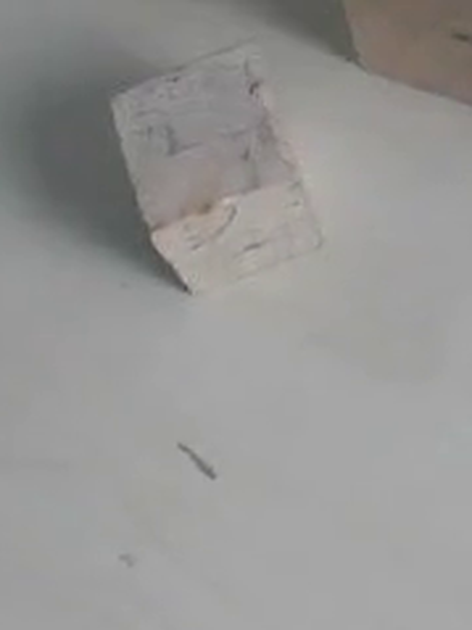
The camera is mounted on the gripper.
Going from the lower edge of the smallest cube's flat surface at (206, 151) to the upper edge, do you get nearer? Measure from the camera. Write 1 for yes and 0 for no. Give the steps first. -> Normal (right, down, forward): [-0.24, -0.34, -0.91]
Result: 0
